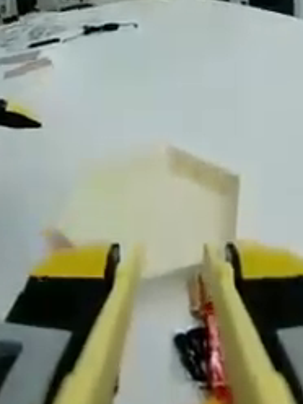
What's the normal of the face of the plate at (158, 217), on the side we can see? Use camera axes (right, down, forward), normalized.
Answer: x=-0.09, y=-0.73, z=-0.68
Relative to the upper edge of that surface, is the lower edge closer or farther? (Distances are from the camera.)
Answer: Closer
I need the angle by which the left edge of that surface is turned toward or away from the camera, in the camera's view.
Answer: 7° away
